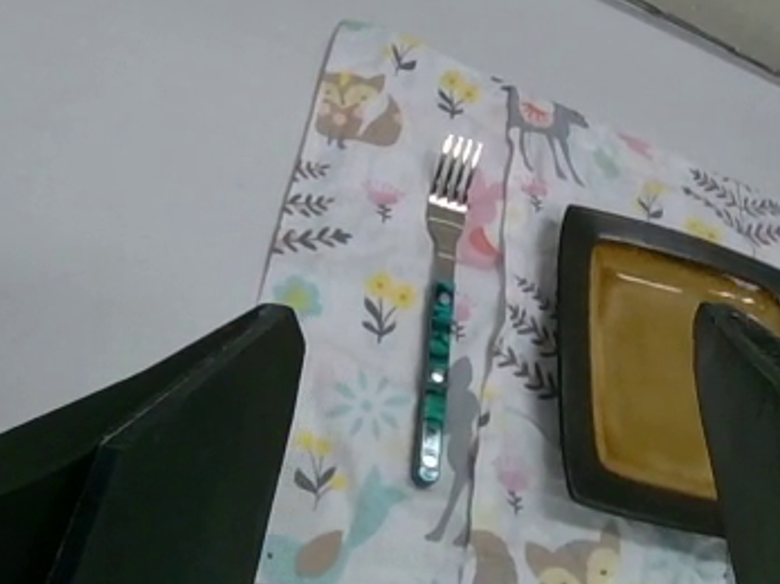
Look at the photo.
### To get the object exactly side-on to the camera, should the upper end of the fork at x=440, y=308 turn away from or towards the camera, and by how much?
turn it 34 deg towards the camera

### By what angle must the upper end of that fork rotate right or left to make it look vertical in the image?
turn it 4 deg left

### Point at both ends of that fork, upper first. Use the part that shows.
x=452, y=136 and x=427, y=486

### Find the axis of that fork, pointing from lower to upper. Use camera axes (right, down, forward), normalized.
(0.09, -0.83, 0.54)

